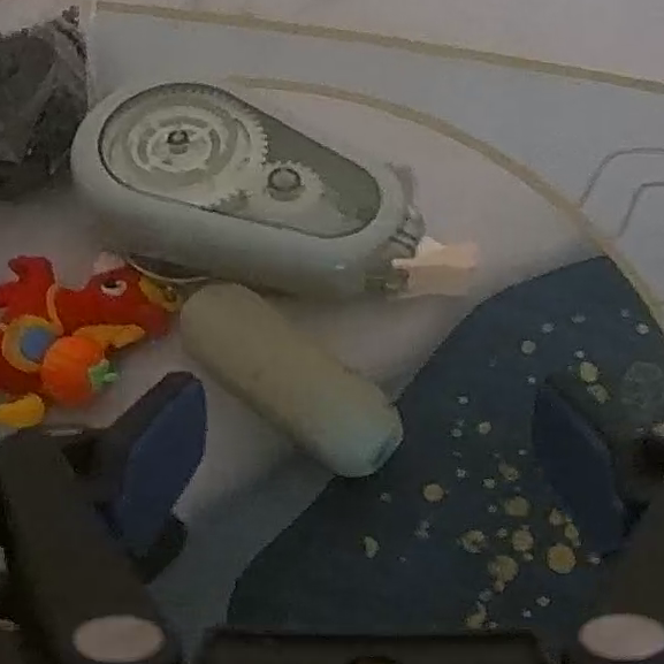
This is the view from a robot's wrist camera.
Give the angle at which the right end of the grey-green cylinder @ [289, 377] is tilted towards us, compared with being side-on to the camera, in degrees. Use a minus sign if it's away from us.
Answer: 20
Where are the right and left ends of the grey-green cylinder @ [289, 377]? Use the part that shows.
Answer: [387, 460] and [193, 291]
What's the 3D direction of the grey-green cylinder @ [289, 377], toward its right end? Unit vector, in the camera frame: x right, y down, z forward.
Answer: (0.73, 0.60, -0.33)
